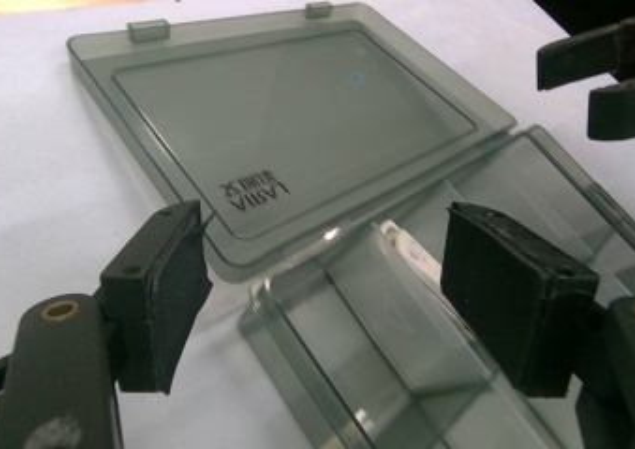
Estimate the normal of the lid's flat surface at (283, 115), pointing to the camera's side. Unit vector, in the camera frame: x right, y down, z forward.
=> x=0.40, y=-0.48, z=-0.78
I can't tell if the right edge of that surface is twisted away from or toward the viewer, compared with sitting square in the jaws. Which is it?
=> away
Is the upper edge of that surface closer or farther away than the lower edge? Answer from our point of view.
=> farther away
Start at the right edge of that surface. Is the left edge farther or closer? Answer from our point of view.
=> closer
